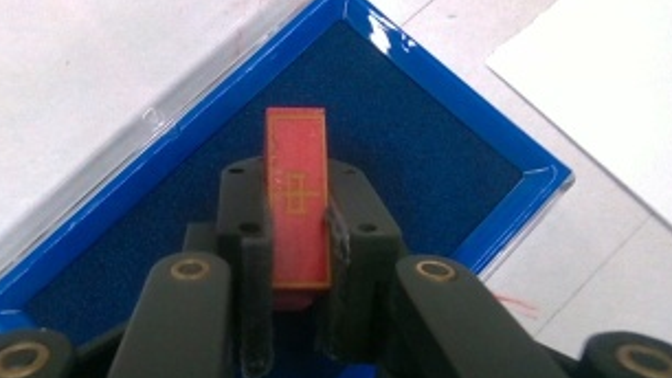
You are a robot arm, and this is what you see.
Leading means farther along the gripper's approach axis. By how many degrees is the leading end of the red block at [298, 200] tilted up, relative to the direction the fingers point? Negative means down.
59
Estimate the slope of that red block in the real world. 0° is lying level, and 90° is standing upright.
1 degree
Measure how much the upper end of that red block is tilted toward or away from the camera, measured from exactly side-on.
19 degrees away
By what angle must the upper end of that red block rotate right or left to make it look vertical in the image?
Turn it 3 degrees right
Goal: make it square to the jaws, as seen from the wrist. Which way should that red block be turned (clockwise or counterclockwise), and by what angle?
Turn it 2 degrees clockwise
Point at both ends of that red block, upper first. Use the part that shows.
[292, 106] and [303, 291]
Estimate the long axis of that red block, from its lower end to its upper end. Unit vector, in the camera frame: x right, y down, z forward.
x=-0.08, y=-0.94, z=0.33
